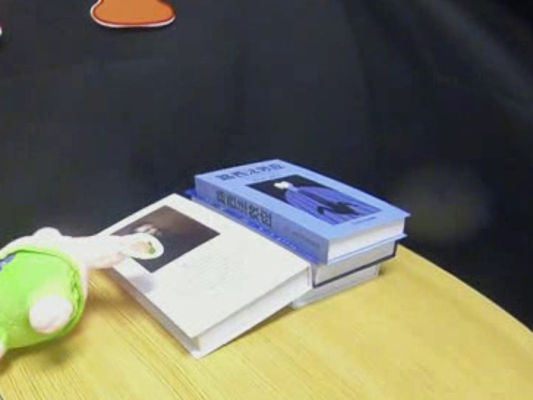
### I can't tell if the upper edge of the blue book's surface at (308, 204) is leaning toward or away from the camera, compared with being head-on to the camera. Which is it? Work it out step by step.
Normal (right, down, forward): x=0.02, y=-0.92, z=-0.39
Result: away

